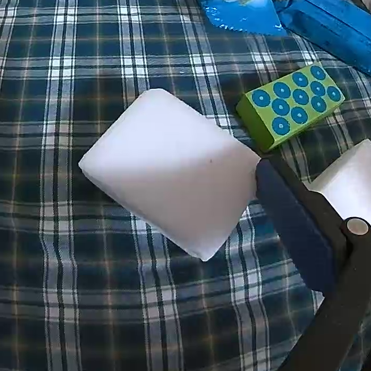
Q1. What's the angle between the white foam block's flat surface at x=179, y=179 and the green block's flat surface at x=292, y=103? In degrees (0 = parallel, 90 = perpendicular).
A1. 9°.

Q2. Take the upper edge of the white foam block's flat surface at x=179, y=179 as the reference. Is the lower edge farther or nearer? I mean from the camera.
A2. Nearer.

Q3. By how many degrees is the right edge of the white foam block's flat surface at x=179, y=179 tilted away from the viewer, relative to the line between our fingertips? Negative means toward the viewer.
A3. -1

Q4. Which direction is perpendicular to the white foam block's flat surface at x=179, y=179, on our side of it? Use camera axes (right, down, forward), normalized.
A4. (0.18, -0.12, -0.98)

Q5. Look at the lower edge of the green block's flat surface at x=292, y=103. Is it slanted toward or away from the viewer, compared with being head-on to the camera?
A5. Toward the viewer.

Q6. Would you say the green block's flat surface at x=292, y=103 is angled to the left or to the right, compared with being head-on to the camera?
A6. To the right.

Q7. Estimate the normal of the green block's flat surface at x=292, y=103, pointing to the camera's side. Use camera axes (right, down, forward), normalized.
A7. (0.22, -0.28, -0.93)

